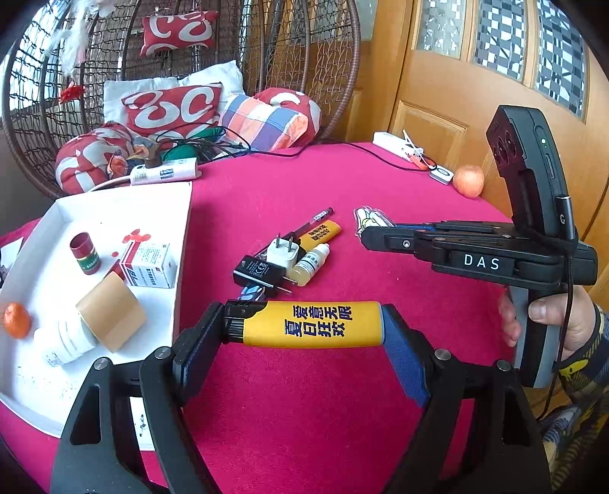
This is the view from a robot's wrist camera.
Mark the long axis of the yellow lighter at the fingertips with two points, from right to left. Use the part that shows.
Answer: (384, 323) and (223, 321)
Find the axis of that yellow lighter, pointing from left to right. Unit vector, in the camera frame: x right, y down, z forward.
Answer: [1.00, 0.02, 0.00]
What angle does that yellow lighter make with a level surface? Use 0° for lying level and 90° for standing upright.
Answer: 7°
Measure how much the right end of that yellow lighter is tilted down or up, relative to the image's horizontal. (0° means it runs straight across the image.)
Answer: down by 1°
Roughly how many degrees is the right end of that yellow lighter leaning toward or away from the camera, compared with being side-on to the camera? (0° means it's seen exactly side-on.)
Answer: 0°
